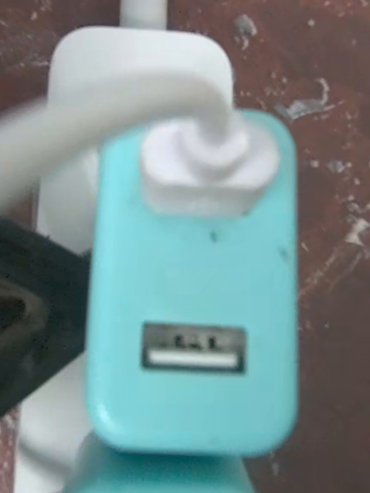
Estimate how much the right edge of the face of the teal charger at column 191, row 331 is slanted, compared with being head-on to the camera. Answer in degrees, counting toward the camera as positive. -5
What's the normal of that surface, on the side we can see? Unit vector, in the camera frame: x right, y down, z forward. x=0.08, y=-0.12, z=-0.99
